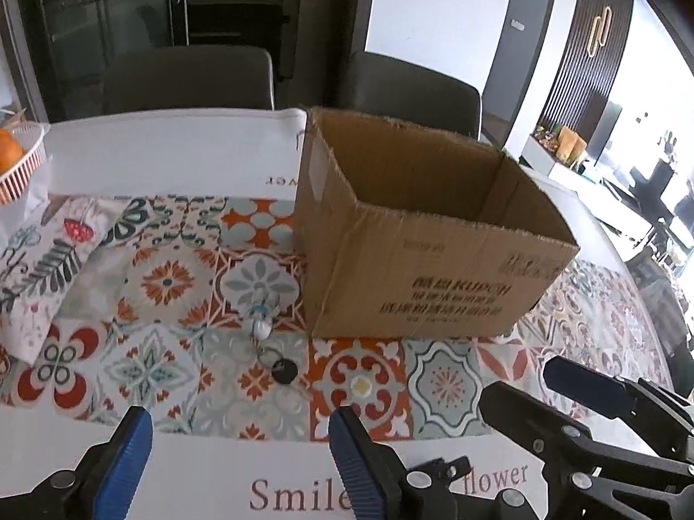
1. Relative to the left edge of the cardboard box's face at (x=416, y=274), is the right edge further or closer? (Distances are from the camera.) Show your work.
Normal (right, down, forward): x=0.17, y=0.75, z=-0.64
Result: further
